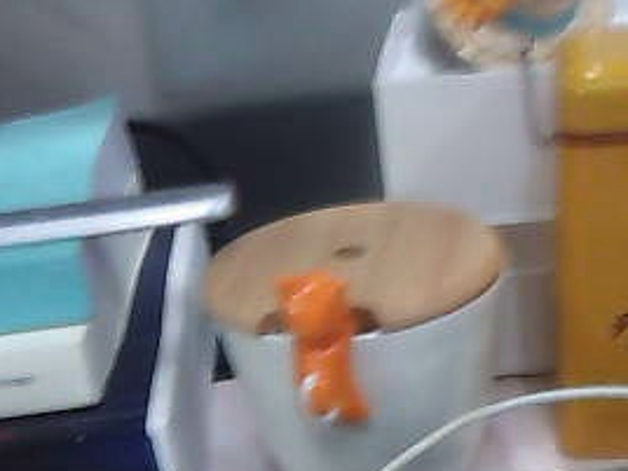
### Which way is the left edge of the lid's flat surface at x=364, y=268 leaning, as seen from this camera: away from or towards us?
Away from us.

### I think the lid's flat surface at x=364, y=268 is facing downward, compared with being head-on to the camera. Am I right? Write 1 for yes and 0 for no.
0

